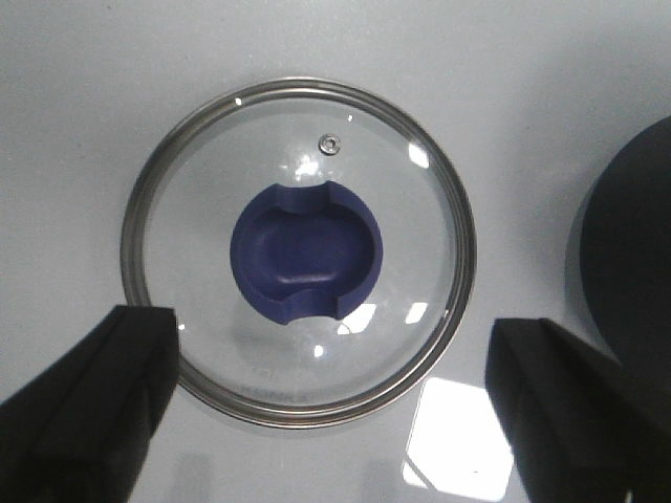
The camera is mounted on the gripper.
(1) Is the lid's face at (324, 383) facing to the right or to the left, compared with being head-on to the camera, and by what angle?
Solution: 4 degrees to the right
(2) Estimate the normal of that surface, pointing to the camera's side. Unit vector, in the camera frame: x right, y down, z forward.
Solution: [0.08, 0.02, -1.00]
